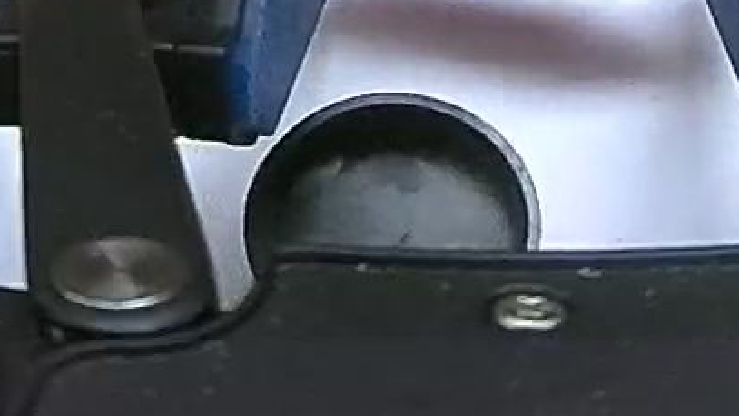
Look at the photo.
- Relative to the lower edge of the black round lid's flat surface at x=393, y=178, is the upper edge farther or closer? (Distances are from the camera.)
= farther
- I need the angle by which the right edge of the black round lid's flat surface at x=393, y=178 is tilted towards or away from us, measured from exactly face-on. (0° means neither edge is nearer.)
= 4 degrees towards us
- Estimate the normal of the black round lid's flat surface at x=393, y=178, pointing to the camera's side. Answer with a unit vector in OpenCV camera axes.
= (-0.08, -0.29, -0.95)
